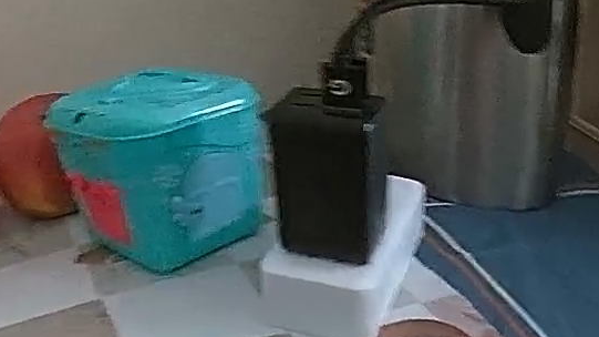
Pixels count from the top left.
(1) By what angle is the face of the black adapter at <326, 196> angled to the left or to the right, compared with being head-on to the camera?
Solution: Left by 14°
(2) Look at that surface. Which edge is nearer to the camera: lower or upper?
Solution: Upper
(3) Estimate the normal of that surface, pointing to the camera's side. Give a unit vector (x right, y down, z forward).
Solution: (-0.24, 0.42, -0.87)
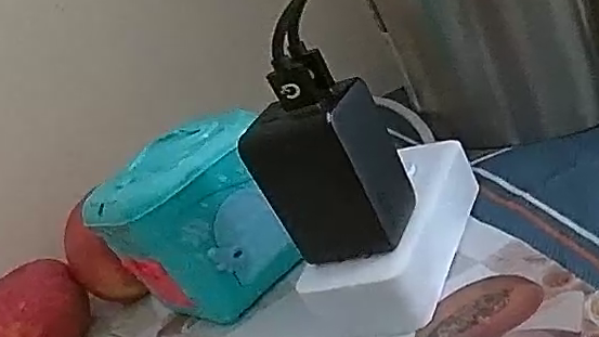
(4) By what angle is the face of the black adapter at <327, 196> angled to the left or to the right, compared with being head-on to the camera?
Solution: Left by 16°
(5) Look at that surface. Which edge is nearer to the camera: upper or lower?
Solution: Upper
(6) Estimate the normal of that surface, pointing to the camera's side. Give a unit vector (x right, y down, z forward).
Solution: (-0.25, 0.52, -0.82)
